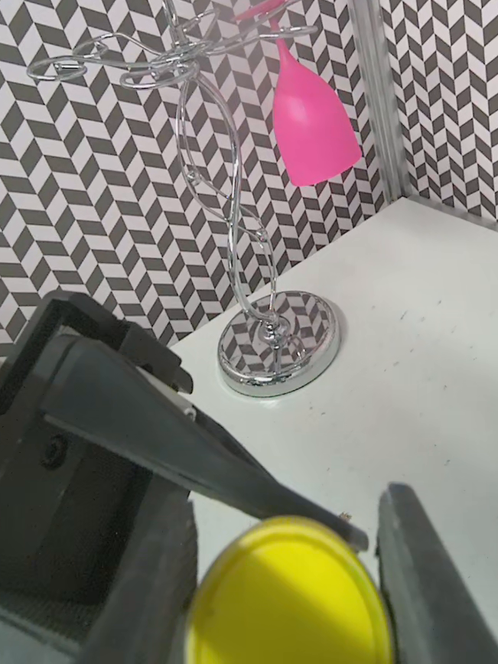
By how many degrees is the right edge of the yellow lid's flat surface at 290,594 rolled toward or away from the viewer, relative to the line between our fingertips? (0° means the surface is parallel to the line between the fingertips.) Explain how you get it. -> Normal (right, down, forward): x=-0.02, y=-0.24, z=-0.97
Line between the fingertips: x=1.00, y=0.01, z=-0.01
Result: 1 deg toward
